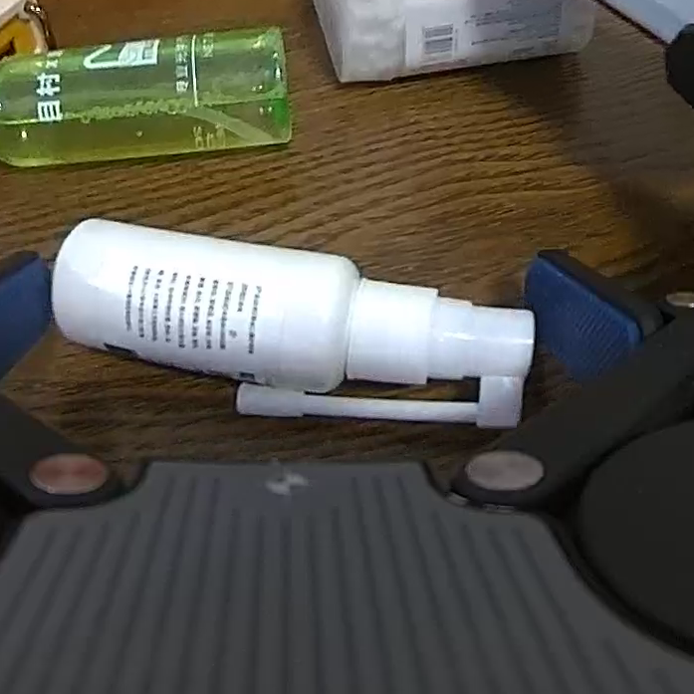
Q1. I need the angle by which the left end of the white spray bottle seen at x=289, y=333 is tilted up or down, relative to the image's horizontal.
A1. Up by 15 degrees.

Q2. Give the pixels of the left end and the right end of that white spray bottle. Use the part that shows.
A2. x=54, y=260 and x=527, y=387

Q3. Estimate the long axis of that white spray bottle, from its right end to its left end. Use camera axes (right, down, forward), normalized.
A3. [-0.96, -0.25, -0.09]

